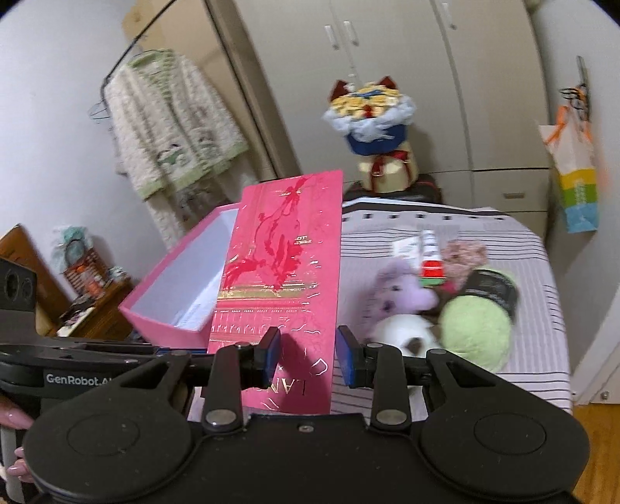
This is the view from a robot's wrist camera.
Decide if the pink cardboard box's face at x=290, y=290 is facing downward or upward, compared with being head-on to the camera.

upward

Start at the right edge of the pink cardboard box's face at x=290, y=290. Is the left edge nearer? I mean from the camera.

no

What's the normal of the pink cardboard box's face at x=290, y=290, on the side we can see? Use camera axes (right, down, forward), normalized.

x=-0.29, y=-0.51, z=-0.81

